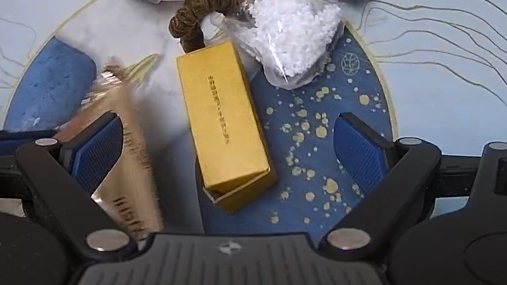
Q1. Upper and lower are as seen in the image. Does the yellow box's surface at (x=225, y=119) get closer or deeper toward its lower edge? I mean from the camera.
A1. Closer

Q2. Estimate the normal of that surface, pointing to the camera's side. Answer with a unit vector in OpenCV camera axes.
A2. x=-0.03, y=-0.29, z=-0.96

